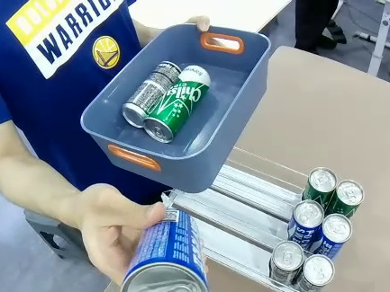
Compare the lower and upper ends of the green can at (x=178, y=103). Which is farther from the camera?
The upper end
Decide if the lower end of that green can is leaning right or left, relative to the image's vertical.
Left
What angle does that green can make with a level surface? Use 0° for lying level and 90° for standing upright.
4 degrees
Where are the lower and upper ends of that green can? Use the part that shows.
(x=152, y=137) and (x=204, y=69)
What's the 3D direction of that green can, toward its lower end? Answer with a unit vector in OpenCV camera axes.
[-0.49, 0.75, -0.44]
